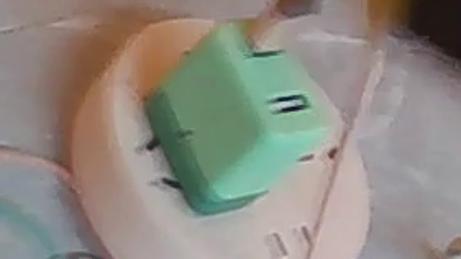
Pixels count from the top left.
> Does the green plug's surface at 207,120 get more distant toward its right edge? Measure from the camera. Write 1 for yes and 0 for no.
0
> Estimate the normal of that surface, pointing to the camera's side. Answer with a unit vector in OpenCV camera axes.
x=-0.71, y=0.15, z=-0.69
